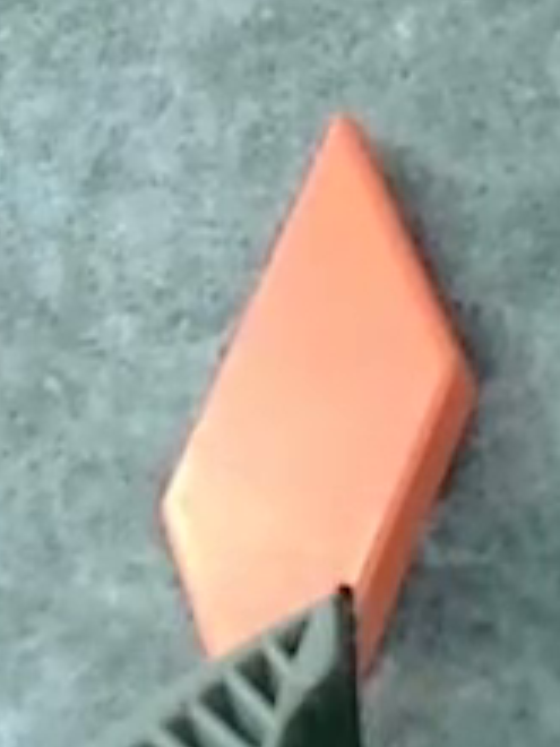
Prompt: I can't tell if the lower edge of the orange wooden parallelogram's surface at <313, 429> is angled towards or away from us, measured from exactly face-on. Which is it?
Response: Towards

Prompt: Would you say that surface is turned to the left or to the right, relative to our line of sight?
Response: Left

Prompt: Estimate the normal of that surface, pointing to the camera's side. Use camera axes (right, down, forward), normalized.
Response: (-0.39, -0.31, -0.87)

